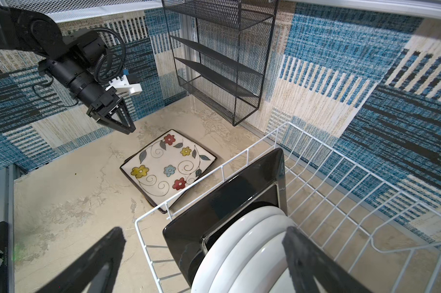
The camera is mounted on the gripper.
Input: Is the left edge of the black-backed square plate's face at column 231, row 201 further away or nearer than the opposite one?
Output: Nearer
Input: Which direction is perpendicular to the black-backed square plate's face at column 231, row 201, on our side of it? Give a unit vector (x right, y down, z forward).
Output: [0.45, -0.06, -0.89]
